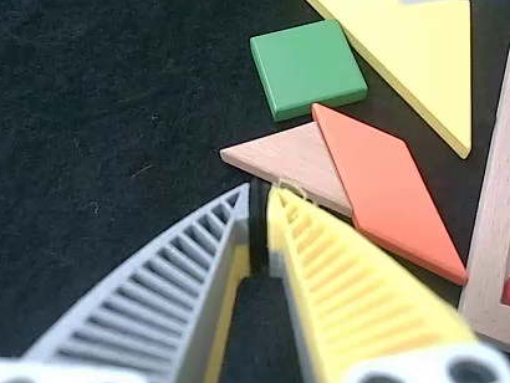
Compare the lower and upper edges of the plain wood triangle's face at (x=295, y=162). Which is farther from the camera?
Upper.
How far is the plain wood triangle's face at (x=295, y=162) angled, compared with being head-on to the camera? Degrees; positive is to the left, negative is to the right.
2
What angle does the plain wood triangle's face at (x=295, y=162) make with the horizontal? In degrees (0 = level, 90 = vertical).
2 degrees.
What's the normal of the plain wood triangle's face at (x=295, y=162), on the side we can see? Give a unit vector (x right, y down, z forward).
(-0.10, -0.38, -0.92)
